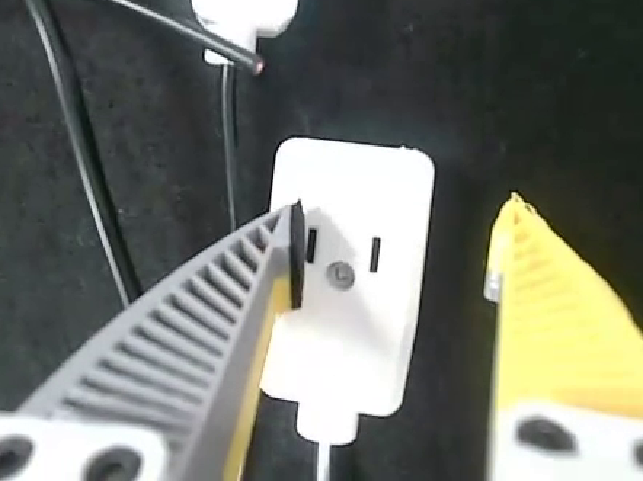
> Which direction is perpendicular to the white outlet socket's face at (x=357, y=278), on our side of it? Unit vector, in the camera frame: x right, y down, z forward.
(-0.14, 0.13, -0.98)
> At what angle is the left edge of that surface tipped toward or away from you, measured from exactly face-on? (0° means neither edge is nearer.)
Away from me by 5°.
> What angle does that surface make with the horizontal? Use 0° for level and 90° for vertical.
4°.
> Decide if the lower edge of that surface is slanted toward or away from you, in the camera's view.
Away from me.
